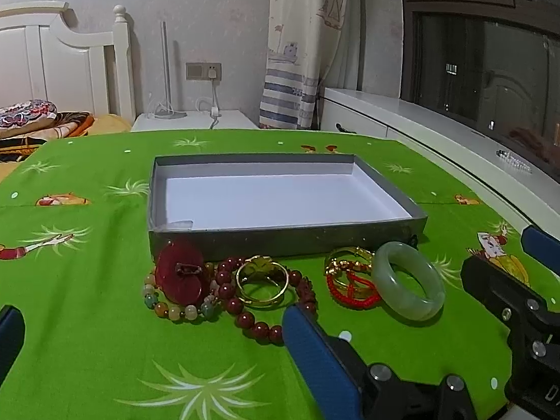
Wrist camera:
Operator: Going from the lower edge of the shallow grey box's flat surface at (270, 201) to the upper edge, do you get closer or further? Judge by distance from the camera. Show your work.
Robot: Normal (right, down, forward): (0.15, -0.85, -0.50)
Result: Further.
